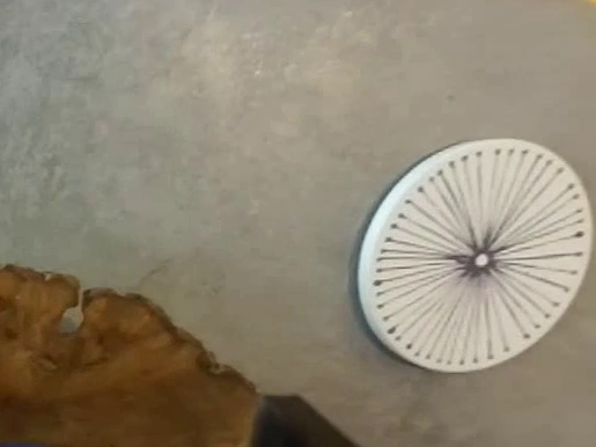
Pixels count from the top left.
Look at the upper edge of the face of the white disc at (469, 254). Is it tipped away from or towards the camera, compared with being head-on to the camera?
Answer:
Towards.
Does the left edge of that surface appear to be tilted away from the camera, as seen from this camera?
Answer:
No.
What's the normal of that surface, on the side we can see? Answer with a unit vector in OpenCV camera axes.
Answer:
[0.51, 0.16, -0.85]
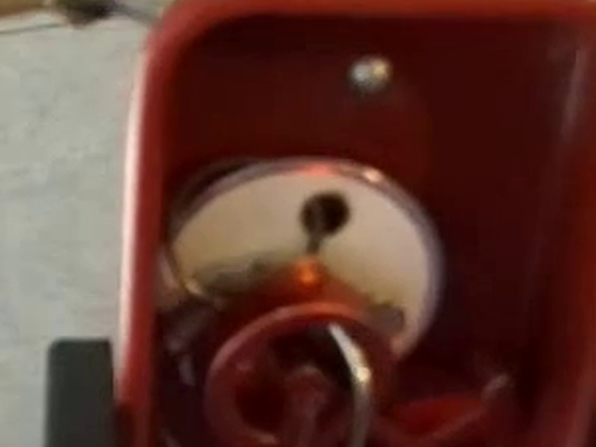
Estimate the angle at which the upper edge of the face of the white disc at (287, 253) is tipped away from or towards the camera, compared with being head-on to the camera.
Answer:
Towards by 25 degrees.
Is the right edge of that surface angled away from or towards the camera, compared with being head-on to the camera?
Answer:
Away.
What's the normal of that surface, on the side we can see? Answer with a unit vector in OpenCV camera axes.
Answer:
[0.21, 0.39, -0.90]
